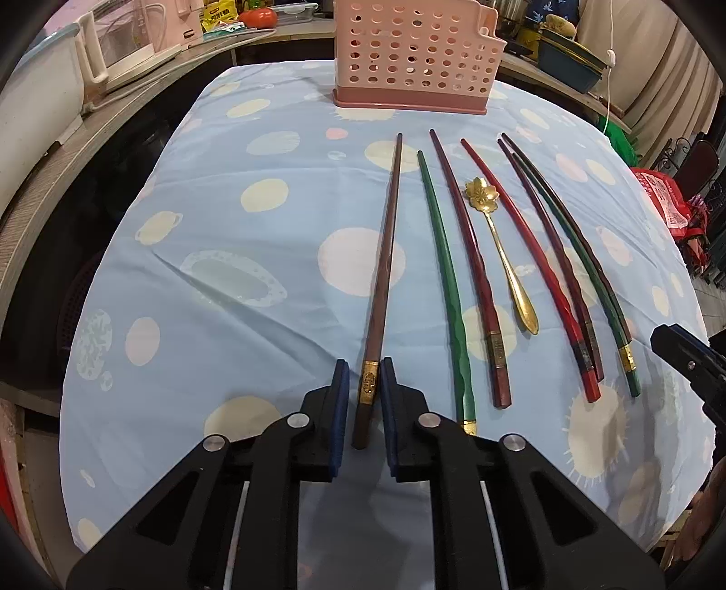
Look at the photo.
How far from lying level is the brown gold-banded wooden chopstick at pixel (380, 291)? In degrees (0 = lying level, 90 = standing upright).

1°

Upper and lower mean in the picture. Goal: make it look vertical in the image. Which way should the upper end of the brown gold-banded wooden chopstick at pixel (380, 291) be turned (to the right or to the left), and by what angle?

turn it 7° to the left

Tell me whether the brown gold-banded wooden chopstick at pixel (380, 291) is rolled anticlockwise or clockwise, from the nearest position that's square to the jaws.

clockwise

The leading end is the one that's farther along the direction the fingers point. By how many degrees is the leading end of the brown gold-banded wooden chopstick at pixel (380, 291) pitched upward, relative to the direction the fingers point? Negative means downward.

46

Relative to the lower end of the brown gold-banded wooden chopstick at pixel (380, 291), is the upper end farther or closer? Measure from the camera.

farther

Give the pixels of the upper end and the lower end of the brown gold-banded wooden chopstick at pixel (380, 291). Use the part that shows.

(399, 133) and (358, 449)

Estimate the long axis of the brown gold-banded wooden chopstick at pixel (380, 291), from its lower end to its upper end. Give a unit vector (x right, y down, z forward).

x=0.14, y=-0.87, z=0.47

